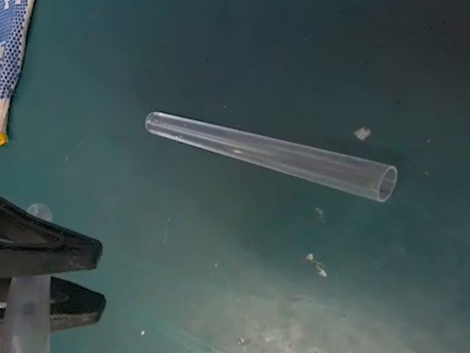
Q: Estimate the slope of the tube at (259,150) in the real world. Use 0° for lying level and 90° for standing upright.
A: 0 degrees.
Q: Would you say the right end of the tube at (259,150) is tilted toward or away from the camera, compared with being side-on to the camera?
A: Toward the camera.
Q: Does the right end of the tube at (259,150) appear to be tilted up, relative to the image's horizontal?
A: Nope.
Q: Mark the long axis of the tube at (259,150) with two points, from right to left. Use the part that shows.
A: (394,186) and (145,119)
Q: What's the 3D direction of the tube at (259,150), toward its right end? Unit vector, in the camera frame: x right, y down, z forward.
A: x=0.78, y=0.27, z=-0.57
